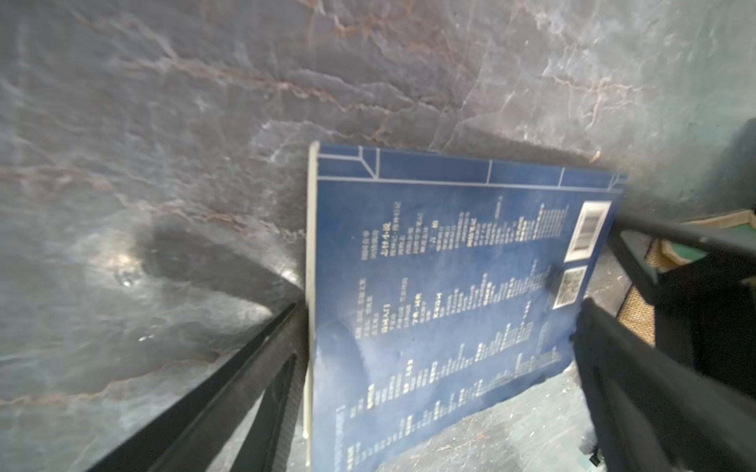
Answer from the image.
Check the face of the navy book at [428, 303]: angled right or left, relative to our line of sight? Right
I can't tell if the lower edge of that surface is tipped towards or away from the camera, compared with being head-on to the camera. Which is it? Away
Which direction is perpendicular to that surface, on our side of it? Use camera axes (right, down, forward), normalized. [0.41, 0.33, -0.85]
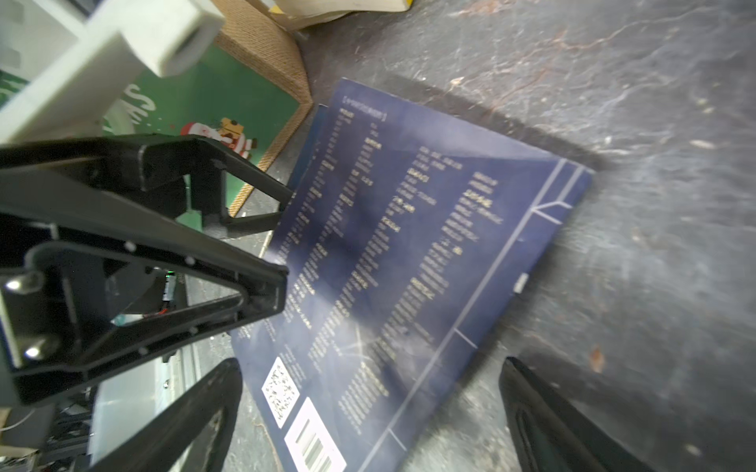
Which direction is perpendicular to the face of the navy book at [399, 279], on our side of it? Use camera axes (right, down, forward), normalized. [-0.58, -0.13, -0.81]
